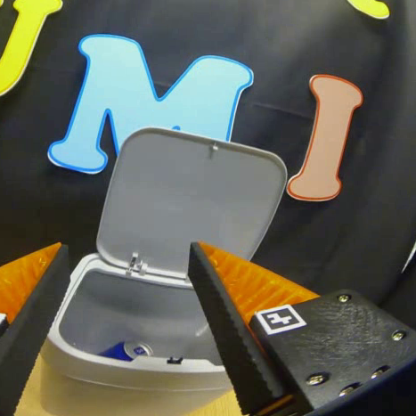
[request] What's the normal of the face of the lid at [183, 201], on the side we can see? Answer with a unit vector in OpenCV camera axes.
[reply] [0.12, 0.42, -0.90]
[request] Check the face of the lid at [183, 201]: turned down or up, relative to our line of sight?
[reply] down
